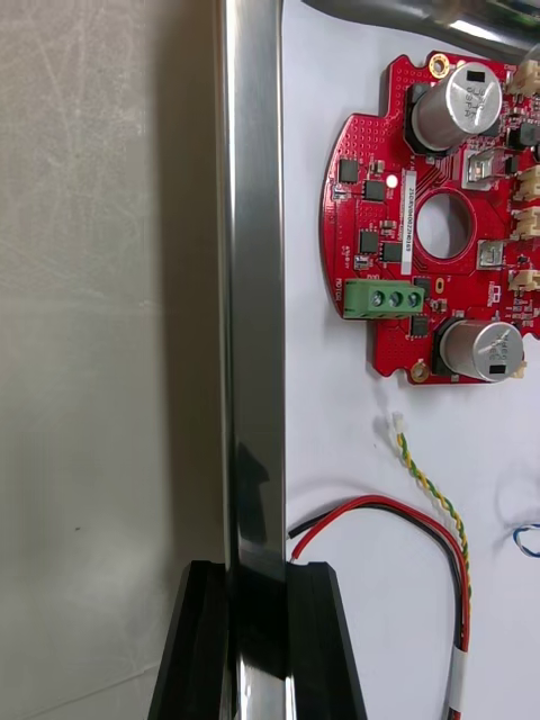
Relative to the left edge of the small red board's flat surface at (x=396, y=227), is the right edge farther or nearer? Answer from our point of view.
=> Farther
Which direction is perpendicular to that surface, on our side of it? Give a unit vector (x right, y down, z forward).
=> x=0.30, y=0.13, z=-0.95
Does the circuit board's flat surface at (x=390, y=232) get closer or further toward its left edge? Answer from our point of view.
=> Closer
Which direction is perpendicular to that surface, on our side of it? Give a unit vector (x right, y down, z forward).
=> x=0.30, y=0.13, z=-0.94
